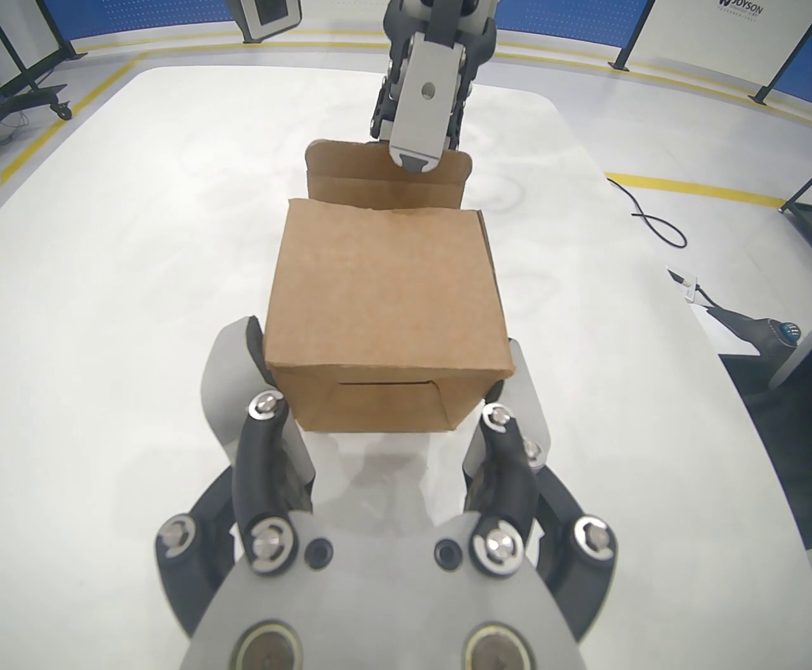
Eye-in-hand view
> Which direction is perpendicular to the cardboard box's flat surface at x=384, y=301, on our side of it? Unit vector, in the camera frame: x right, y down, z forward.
(0.11, -0.55, -0.83)
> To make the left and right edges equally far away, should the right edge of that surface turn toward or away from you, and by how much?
Turn it 4 degrees toward me.
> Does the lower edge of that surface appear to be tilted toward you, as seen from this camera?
Yes.
